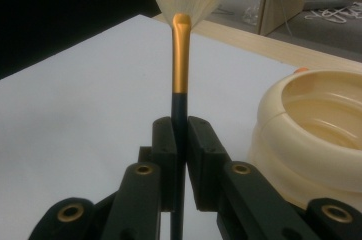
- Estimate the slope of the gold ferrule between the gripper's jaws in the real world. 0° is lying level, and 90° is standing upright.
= 43 degrees
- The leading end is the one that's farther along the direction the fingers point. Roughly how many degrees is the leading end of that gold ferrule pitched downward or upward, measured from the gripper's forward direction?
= Upward by 73 degrees
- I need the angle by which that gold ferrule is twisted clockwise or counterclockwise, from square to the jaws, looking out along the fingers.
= Clockwise by 1 degree
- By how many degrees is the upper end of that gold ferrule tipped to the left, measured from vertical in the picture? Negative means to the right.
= -1
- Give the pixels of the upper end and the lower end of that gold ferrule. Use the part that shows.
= x=181, y=13 and x=179, y=92
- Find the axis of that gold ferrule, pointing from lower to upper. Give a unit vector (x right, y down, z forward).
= x=0.03, y=-1.00, z=-0.02
